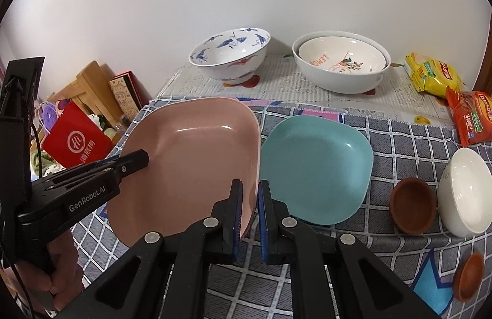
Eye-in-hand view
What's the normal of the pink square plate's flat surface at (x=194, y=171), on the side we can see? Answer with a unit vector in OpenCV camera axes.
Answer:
[-0.25, -0.44, -0.86]
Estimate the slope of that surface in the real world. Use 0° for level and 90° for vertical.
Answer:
6°
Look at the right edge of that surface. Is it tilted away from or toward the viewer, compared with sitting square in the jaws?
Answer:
toward
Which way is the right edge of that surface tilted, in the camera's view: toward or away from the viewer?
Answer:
toward
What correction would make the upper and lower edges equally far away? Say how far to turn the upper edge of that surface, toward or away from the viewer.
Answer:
turn it 26° toward the viewer
